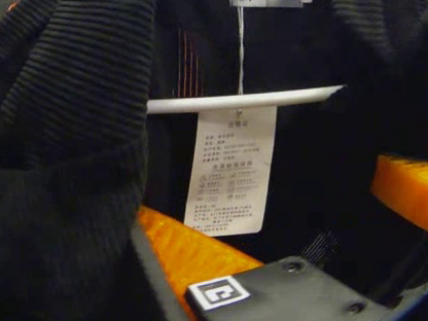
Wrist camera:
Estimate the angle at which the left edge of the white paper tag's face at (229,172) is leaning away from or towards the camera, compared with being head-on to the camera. 13 degrees towards
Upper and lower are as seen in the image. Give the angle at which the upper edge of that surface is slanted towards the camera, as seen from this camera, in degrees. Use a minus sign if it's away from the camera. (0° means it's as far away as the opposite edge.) 19
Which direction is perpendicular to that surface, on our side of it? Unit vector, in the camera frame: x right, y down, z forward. x=0.17, y=0.28, z=-0.94
